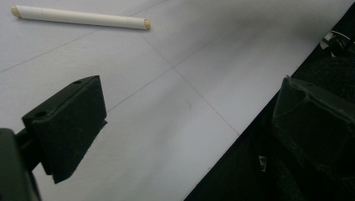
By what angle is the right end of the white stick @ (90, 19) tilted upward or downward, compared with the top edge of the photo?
down by 5°
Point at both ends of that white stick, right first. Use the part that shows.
(150, 24) and (11, 11)
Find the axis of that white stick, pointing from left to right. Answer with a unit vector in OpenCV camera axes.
[0.97, 0.00, 0.24]
